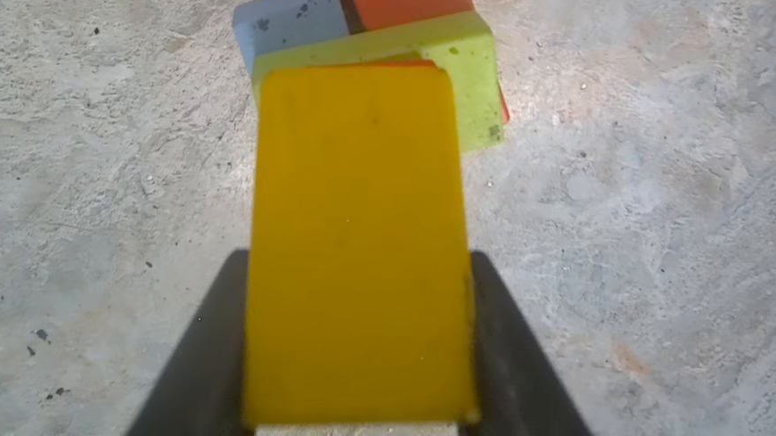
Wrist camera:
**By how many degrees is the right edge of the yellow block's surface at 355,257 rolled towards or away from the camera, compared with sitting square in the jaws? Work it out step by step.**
Normal (right, down, forward): (0.09, -0.11, -0.99)
Line between the fingertips: (1.00, -0.02, 0.06)
Result: 1° away

